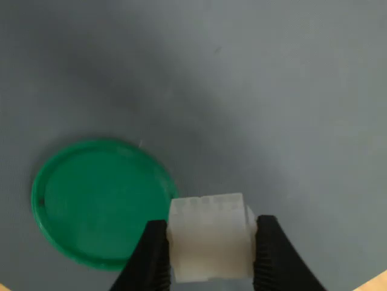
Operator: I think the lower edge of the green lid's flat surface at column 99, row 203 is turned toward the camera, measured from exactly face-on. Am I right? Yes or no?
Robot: no
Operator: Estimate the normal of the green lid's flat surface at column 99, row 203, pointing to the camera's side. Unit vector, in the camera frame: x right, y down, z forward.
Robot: [-0.05, 0.38, -0.93]
